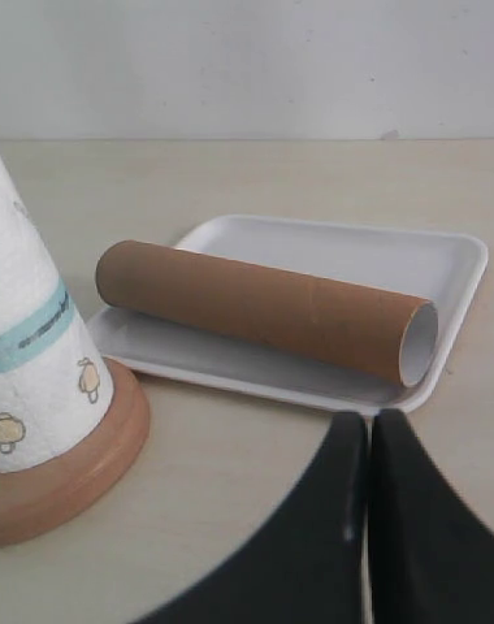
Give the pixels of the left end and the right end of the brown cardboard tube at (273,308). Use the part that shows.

(97,265) and (434,347)

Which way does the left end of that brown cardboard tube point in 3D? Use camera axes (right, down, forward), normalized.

[-0.77, -0.20, 0.61]

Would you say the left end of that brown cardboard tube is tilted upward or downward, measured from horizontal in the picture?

up

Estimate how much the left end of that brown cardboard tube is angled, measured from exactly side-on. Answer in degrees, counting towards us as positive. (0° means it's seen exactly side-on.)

-38

